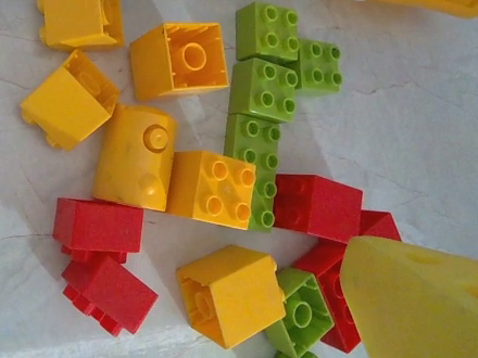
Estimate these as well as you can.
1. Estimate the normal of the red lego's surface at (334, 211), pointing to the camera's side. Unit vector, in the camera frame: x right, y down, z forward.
[0.60, 0.02, -0.80]
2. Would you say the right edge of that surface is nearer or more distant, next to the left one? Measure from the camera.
more distant
